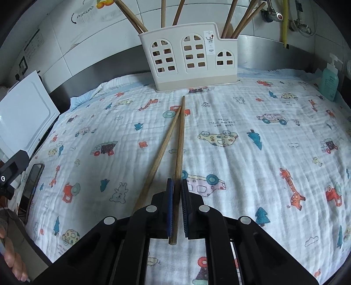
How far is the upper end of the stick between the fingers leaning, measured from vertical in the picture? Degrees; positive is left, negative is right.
-4
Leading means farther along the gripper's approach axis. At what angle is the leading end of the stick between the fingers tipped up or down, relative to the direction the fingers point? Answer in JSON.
{"direction": "up", "degrees": 36}
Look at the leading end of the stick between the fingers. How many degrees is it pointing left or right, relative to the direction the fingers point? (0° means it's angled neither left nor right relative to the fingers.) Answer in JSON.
{"direction": "right", "degrees": 6}
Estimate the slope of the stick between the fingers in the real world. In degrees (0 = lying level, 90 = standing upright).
0 degrees
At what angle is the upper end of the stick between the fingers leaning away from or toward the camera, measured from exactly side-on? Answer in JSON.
{"direction": "away", "degrees": 42}
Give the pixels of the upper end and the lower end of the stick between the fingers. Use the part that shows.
(183, 95) and (172, 245)
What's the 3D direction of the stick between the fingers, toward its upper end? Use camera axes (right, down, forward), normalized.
x=0.08, y=-0.75, z=0.66
